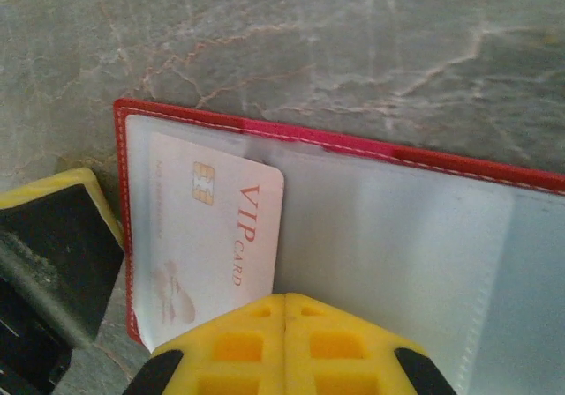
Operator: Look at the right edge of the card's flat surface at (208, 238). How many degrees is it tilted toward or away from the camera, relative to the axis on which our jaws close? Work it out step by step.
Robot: Normal (right, down, forward): [-0.55, 0.21, -0.81]
Line between the fingertips: [1.00, 0.00, -0.01]
Result: 32 degrees toward
